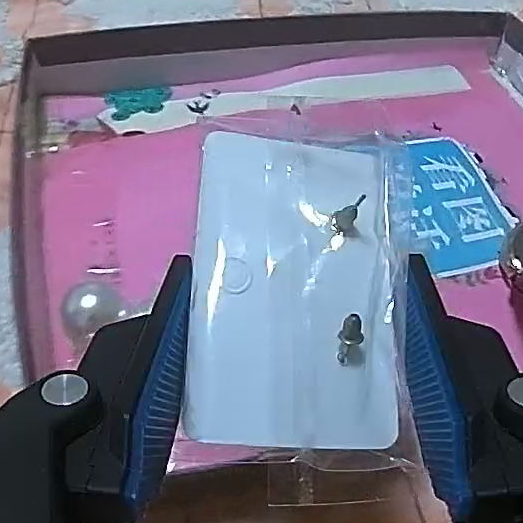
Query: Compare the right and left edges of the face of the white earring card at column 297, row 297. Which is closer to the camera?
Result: Left
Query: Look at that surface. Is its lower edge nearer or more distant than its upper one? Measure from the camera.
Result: Nearer
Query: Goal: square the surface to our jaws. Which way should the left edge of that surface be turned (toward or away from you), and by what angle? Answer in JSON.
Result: {"turn": "away", "degrees": 12}
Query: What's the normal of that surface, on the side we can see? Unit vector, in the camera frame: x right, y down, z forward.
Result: x=0.17, y=-0.32, z=-0.93
